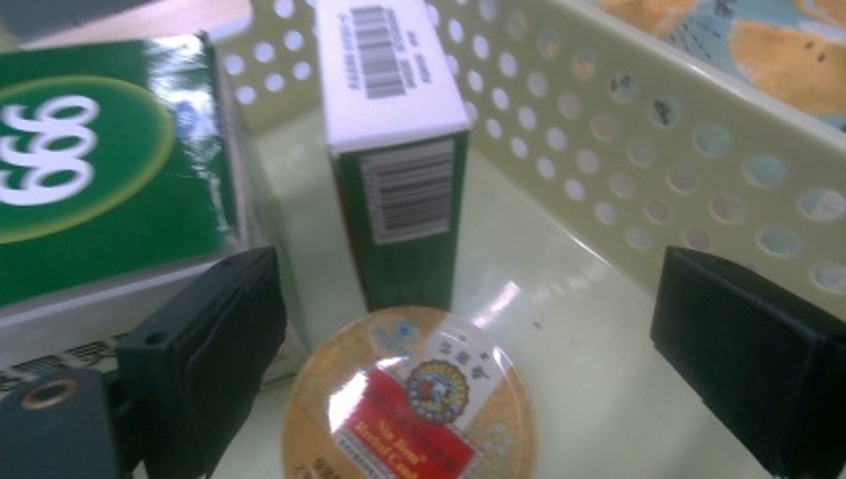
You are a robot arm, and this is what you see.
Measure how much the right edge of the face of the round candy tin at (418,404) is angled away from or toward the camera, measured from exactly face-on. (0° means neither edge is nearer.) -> Away from the camera by 3 deg.
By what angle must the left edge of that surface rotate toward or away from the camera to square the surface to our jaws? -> Turn it away from the camera by 3 deg.
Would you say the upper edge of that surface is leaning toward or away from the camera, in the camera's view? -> Away from the camera.
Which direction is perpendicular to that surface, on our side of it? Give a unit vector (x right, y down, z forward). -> [0.05, -0.52, -0.86]
